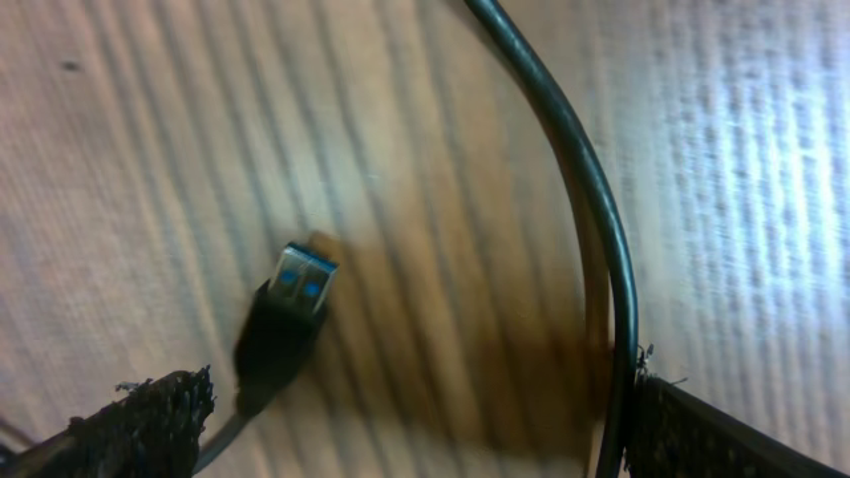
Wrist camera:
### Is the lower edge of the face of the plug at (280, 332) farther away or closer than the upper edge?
Farther away

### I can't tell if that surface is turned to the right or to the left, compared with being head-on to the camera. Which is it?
Left

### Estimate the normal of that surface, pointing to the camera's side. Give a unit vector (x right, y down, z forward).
(-0.13, 0.26, -0.96)

